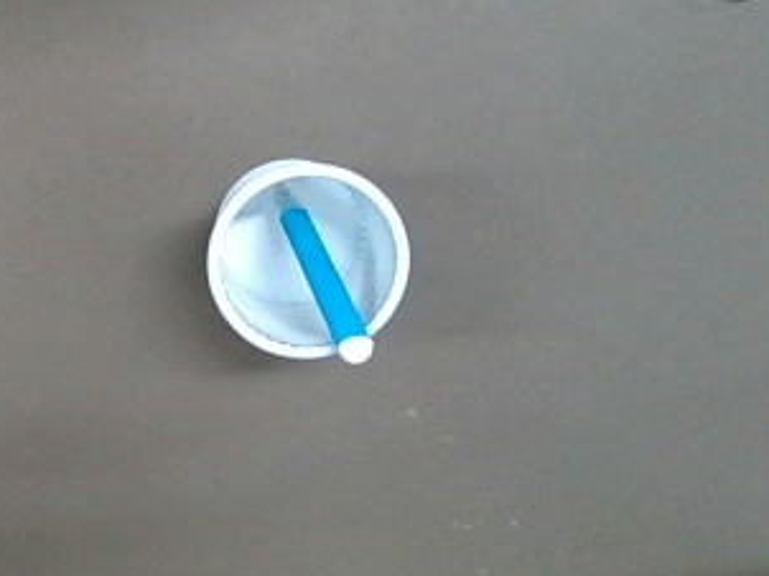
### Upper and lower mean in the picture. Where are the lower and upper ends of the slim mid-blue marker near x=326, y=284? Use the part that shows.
x=364, y=361 and x=289, y=208

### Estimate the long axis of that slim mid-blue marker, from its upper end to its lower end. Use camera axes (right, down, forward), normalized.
(0.35, 0.69, -0.64)

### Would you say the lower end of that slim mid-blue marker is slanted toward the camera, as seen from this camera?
yes

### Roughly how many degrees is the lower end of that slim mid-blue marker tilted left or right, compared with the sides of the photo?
26 degrees right

